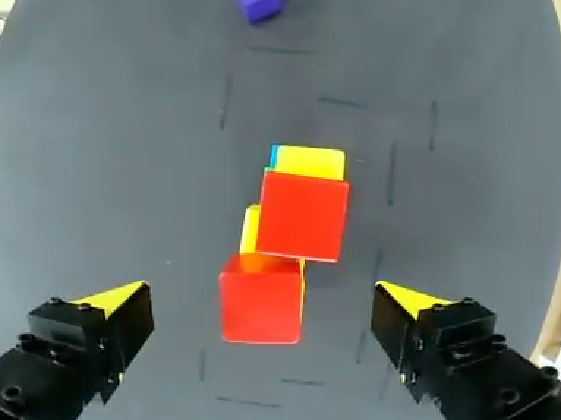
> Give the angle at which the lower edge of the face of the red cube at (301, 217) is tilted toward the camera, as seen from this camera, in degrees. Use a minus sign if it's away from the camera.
-7
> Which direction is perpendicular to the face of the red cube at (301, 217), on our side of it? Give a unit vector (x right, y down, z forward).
[-0.04, 0.09, -0.99]
